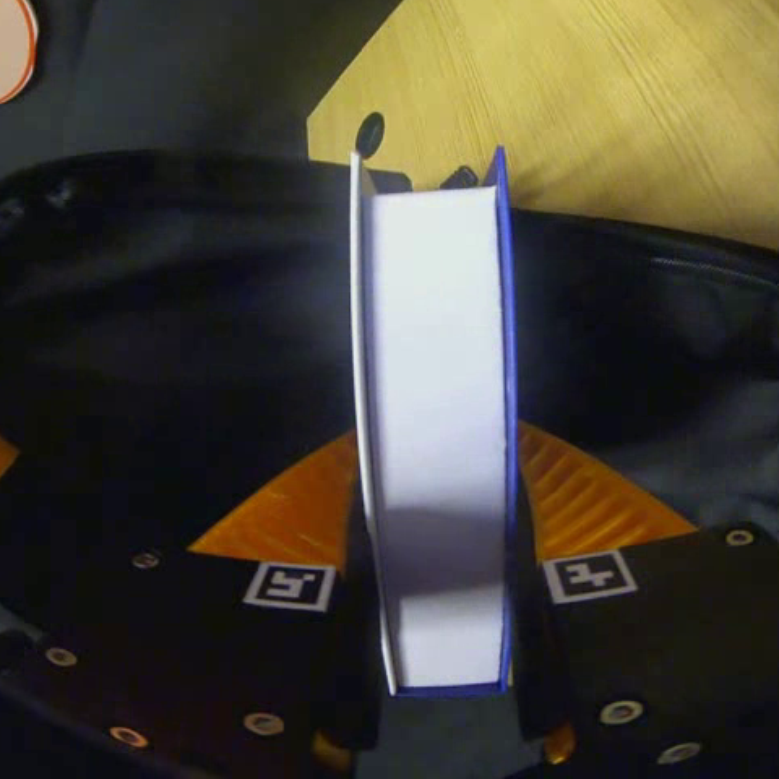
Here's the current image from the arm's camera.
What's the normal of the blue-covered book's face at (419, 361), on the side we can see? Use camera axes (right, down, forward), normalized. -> [-0.17, 0.12, -0.98]
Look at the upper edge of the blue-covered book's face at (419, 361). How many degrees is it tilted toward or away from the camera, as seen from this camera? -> 3° toward
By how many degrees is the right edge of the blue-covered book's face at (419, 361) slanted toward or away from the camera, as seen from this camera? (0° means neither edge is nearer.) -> 7° toward
